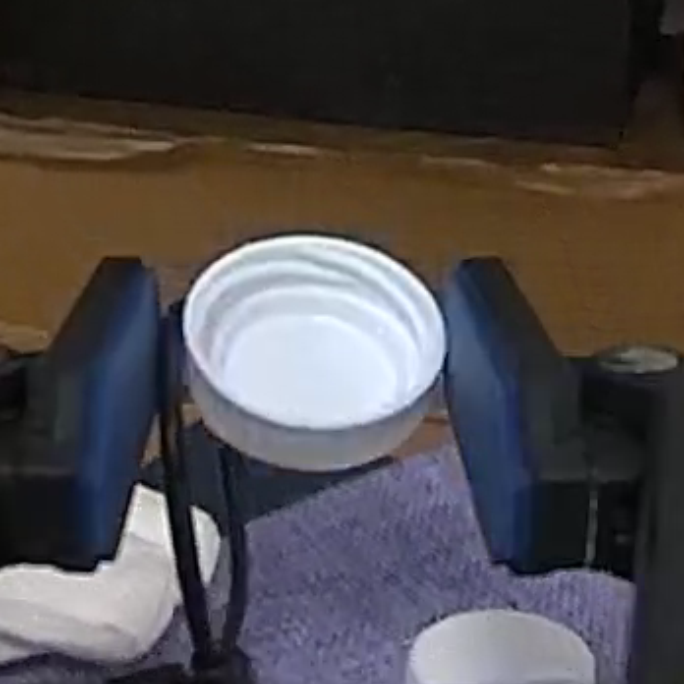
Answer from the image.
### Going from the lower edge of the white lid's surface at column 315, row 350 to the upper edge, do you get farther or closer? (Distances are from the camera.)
Farther.

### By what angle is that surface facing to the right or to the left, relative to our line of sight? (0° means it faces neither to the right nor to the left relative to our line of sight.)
4° to the right.

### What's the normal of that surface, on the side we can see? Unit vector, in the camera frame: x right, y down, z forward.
(0.07, -0.49, -0.87)

